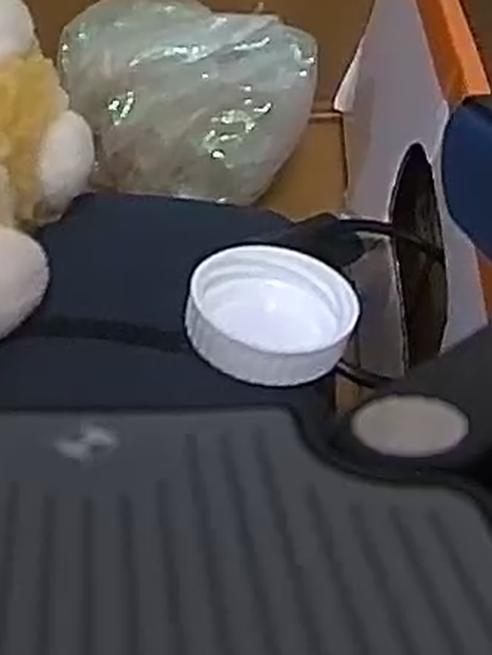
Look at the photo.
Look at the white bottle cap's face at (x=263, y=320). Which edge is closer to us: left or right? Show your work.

Normal (right, down, forward): x=0.16, y=-0.62, z=-0.76
Result: Left

